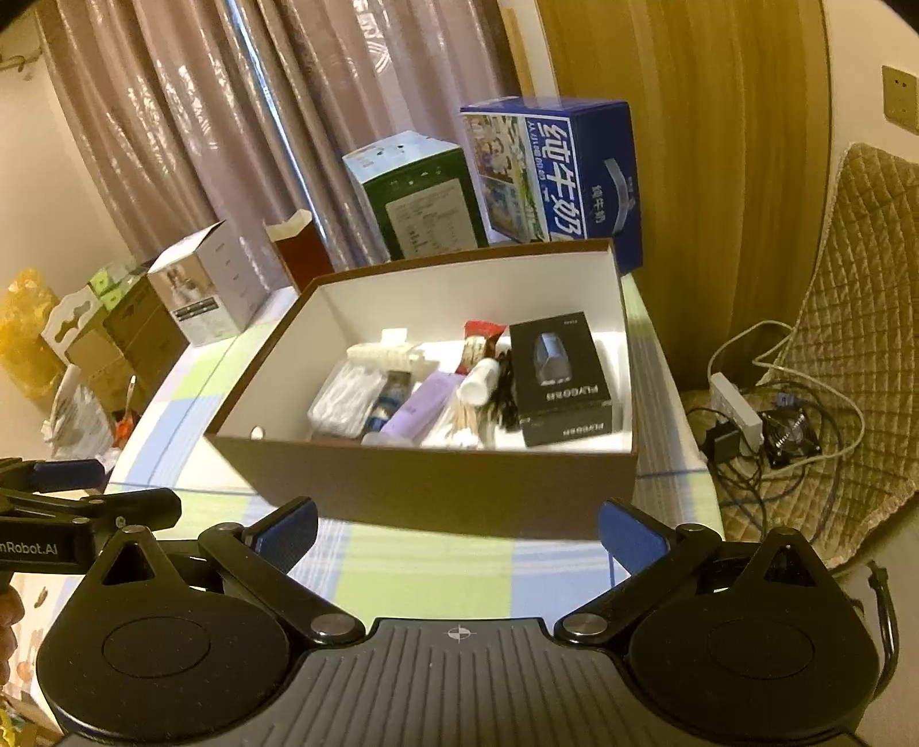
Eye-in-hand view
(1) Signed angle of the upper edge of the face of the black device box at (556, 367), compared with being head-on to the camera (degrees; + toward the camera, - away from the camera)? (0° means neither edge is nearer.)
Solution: -46
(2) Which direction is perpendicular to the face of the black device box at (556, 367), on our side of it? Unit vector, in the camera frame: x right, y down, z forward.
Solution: [-0.27, -0.70, -0.66]
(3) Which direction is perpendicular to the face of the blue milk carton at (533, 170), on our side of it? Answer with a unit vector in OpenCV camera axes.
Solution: [-0.87, 0.45, -0.17]
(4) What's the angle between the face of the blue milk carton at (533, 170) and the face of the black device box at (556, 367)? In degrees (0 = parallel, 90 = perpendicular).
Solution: 88 degrees
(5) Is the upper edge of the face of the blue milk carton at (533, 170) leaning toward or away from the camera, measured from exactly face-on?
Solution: toward the camera
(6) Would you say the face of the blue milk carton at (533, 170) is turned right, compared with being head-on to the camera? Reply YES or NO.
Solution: NO
